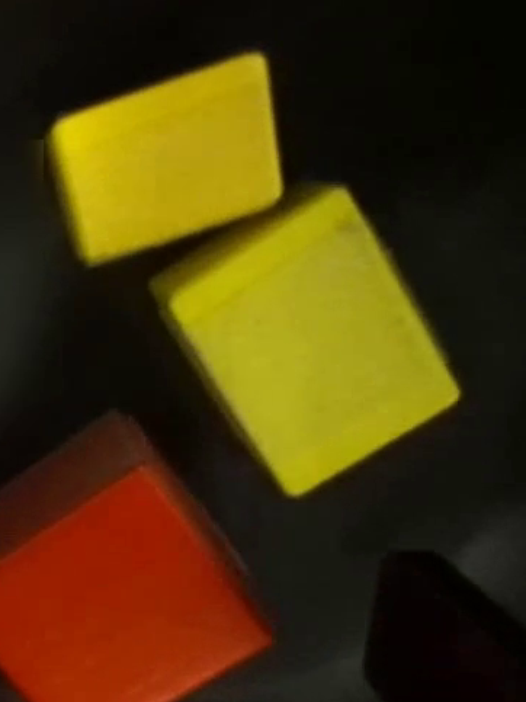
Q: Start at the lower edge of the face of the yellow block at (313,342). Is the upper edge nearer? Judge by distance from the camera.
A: Yep.
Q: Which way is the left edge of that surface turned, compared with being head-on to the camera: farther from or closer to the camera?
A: Closer.
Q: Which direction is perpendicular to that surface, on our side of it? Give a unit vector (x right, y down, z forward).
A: [0.26, 0.24, -0.93]
